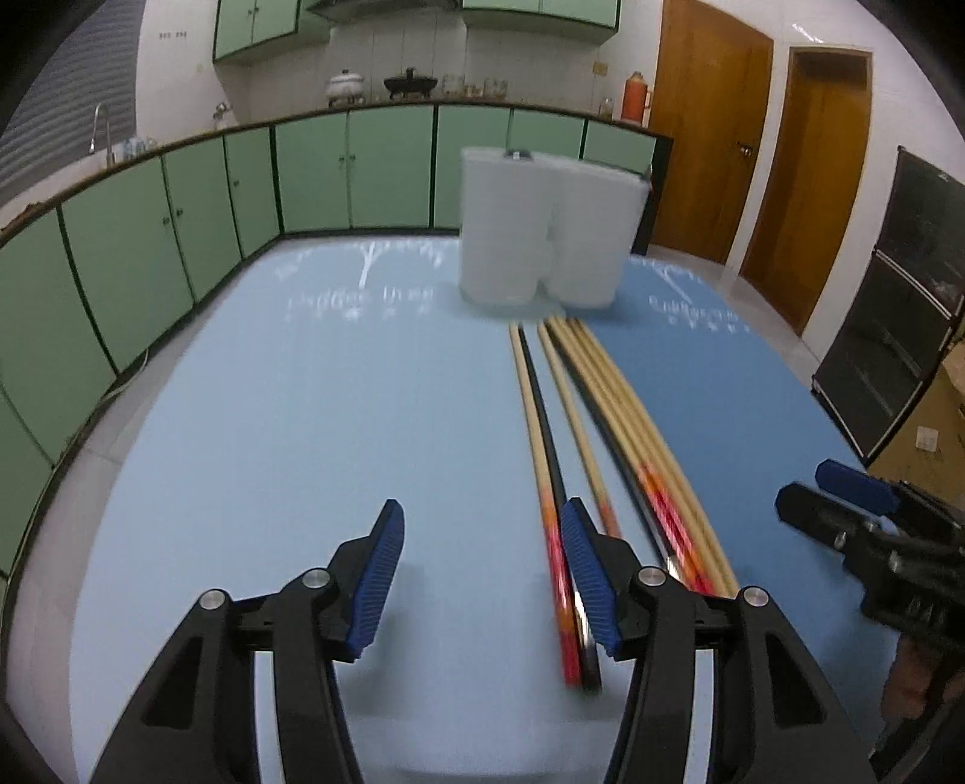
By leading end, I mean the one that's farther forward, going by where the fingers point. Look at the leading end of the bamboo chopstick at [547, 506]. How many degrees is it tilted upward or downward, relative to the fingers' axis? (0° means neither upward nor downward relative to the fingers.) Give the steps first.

Ends: upper [512, 325]; lower [574, 686]
Axis, lower to upper (right, down, forward): [-0.05, -0.67, 0.74]
Fingers: [-0.01, -0.22, 0.98]
Result: 29 degrees up

